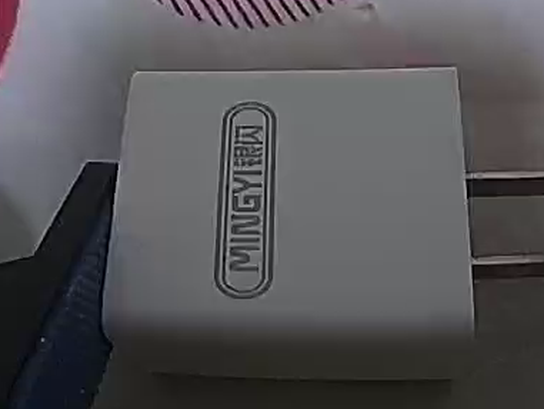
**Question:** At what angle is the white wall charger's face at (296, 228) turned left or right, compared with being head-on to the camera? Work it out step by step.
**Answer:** Normal (right, down, forward): [-0.11, -0.37, -0.92]
Result: 5 degrees left

